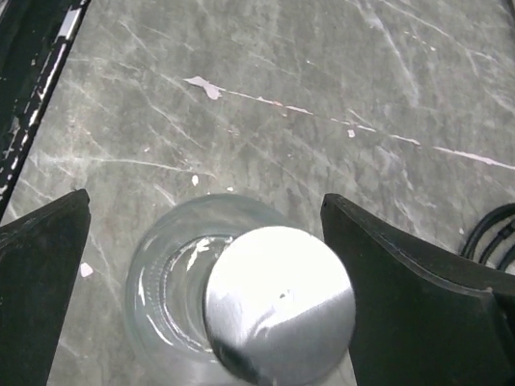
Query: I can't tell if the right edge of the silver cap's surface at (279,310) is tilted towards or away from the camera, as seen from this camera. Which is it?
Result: Away
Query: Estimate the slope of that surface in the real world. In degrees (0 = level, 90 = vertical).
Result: 1 deg
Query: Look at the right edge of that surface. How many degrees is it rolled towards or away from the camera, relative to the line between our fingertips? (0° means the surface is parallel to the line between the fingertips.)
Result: Away by 7 deg
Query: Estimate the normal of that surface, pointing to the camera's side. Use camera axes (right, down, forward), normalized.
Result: [0.20, -0.23, -0.95]
